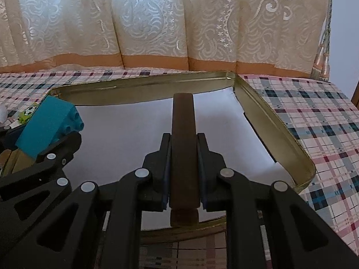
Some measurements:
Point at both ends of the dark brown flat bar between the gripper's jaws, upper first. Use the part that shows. (x=183, y=92) and (x=184, y=227)
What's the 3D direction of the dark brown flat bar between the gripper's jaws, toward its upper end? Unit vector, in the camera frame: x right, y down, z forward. [0.01, -0.87, 0.49]
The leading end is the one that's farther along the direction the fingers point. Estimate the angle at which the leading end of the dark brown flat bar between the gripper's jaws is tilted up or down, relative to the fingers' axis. 32 deg up.
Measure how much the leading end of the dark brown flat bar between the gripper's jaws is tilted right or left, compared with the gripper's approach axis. 0 deg.
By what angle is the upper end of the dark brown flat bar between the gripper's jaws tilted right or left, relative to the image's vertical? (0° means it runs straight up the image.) 0 deg.
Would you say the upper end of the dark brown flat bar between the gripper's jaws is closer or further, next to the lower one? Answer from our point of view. Further.
